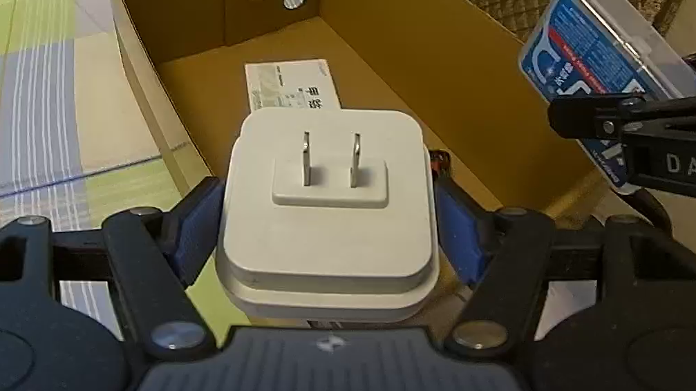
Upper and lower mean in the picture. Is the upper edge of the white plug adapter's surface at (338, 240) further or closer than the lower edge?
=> further
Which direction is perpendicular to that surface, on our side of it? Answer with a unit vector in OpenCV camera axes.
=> x=0.03, y=-0.52, z=-0.85
